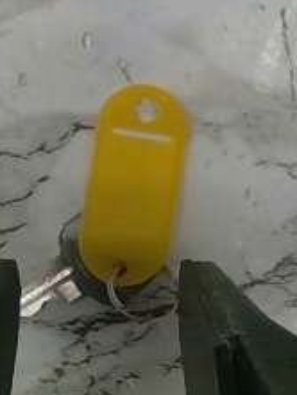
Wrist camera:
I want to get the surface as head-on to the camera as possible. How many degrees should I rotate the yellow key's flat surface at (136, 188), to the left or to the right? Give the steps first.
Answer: Normal (right, down, forward): [-0.02, 0.10, -1.00]
Result: Turn it 2 degrees right
